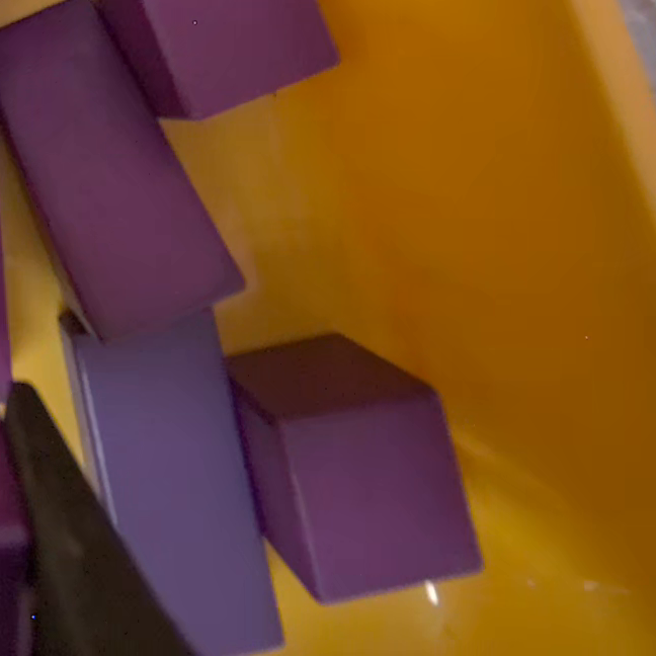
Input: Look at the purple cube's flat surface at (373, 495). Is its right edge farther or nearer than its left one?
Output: farther
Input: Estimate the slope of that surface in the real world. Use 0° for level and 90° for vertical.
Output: 1 deg
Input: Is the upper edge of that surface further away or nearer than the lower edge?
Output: nearer
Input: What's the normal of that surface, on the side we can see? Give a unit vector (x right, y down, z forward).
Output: x=0.48, y=0.26, z=-0.84
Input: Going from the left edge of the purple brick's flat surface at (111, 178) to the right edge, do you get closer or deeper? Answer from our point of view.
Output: deeper
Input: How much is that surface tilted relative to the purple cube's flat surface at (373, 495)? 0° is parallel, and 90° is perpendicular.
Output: 20 deg
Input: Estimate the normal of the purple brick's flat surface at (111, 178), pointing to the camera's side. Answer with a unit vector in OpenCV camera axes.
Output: x=0.36, y=-0.05, z=-0.93
